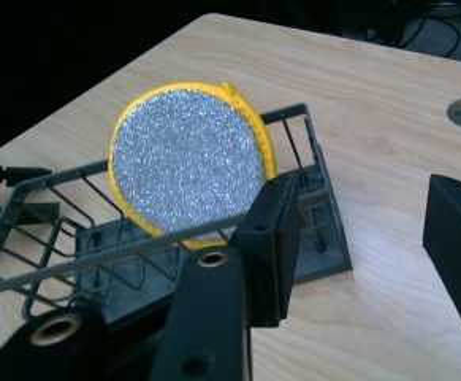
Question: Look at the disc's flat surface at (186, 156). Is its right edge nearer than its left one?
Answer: Yes.

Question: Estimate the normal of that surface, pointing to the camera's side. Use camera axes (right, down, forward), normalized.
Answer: (-0.26, 0.16, -0.95)

